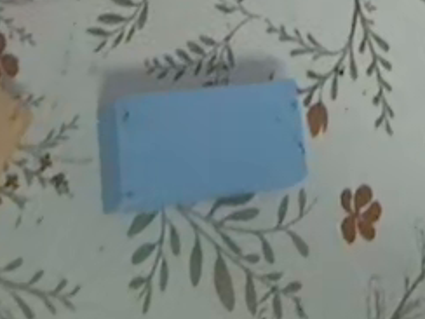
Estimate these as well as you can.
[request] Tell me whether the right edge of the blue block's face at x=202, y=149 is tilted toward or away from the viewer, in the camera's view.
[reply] Away.
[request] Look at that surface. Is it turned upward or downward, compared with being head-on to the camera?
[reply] Up.
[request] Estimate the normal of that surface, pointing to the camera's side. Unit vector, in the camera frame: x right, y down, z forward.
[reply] x=0.39, y=-0.20, z=-0.90
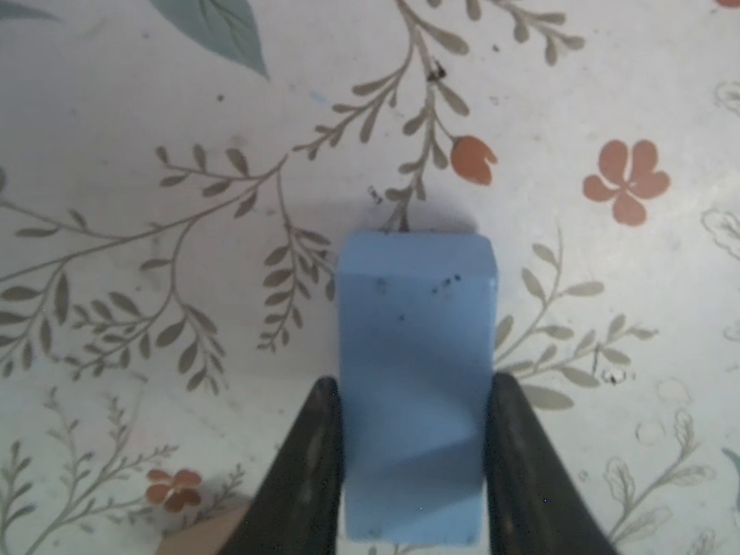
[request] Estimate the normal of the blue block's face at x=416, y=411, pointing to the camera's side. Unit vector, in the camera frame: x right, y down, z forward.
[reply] x=-0.10, y=0.47, z=-0.87
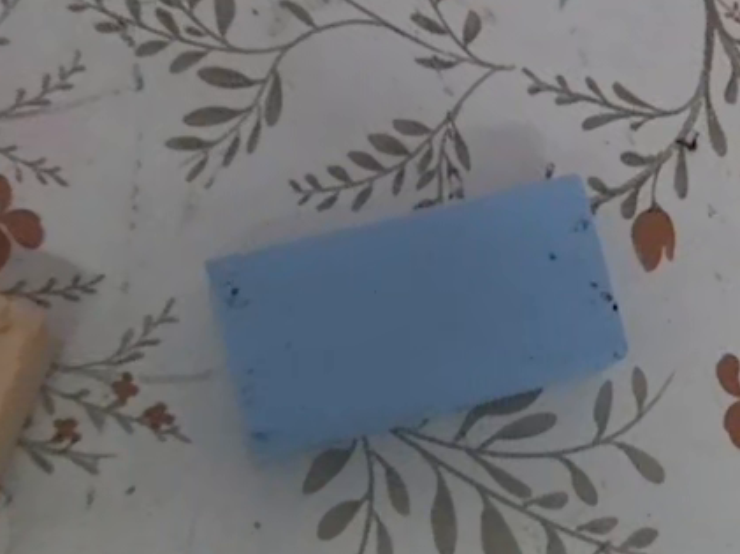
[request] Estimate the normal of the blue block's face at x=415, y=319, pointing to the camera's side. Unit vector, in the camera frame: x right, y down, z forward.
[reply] x=0.07, y=-0.21, z=-0.97
